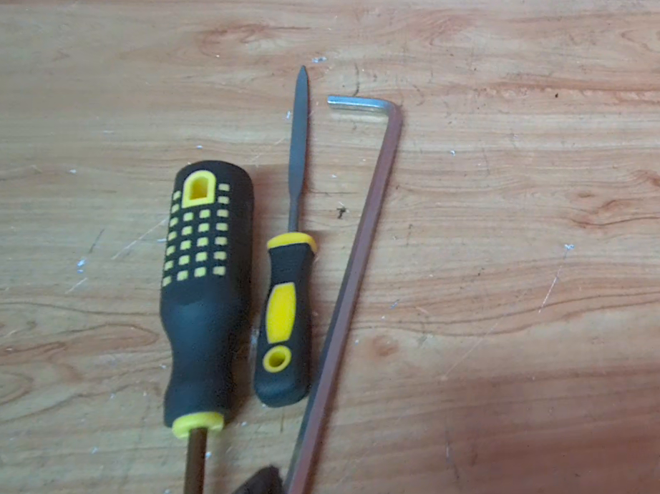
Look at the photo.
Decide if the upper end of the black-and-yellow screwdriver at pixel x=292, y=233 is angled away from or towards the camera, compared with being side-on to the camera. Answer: Away
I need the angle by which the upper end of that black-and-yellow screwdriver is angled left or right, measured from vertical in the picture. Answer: Right by 4°
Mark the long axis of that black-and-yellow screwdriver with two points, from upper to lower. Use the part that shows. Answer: x=304, y=67 and x=280, y=406
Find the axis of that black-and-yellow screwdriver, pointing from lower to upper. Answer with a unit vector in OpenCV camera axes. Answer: x=0.00, y=-0.73, z=0.68
